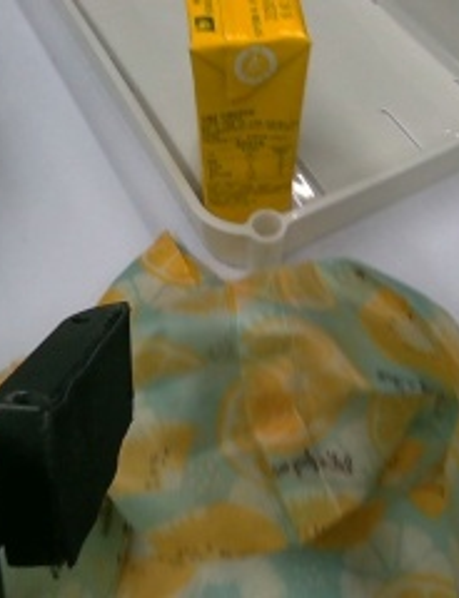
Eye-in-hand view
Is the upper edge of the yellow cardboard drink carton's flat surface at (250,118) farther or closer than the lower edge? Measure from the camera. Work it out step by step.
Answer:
Normal (right, down, forward): [0.11, 0.85, -0.51]
Result: Closer
